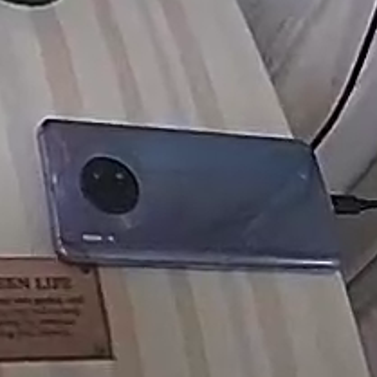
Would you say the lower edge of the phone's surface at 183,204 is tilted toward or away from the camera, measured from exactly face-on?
Toward the camera

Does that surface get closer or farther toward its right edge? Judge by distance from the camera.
Farther

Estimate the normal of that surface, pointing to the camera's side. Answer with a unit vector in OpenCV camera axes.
[0.43, -0.55, -0.72]

